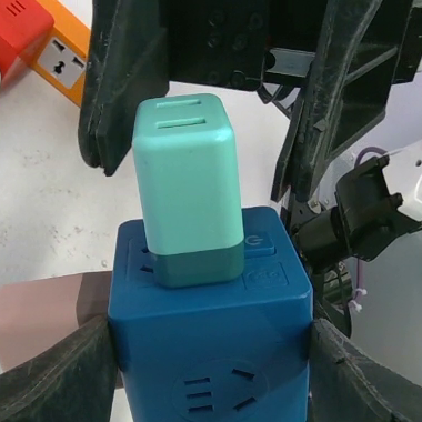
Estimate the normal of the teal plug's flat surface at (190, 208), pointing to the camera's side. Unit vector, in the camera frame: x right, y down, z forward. (0.03, 0.43, -0.90)
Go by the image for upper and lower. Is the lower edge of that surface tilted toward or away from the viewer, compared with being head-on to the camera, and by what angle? 25° away from the viewer.
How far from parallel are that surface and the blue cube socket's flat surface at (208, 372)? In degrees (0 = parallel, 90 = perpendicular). 5°.
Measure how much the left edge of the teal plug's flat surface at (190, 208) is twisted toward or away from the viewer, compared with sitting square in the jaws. 4° toward the viewer.
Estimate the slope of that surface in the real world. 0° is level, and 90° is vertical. 68°.
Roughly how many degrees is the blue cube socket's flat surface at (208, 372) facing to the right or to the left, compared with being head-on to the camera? 6° to the right.
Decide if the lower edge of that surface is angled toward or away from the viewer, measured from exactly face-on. Away from the viewer.
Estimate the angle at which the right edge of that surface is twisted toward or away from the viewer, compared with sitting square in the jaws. 7° away from the viewer.
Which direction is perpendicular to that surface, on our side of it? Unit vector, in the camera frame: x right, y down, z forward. (0.08, 0.36, -0.93)
